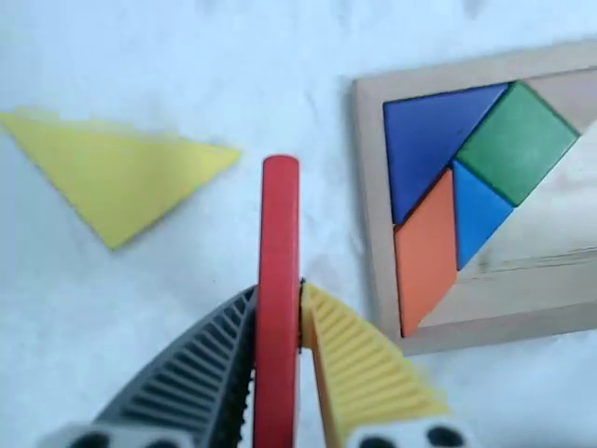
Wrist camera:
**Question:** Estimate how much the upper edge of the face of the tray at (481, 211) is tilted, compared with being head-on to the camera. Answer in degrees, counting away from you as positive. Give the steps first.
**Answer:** Normal (right, down, forward): [0.05, 0.29, -0.96]
Result: -17

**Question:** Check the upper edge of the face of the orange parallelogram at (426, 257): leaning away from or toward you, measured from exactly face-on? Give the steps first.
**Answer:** Normal (right, down, forward): [0.02, 0.29, -0.96]
Result: toward me

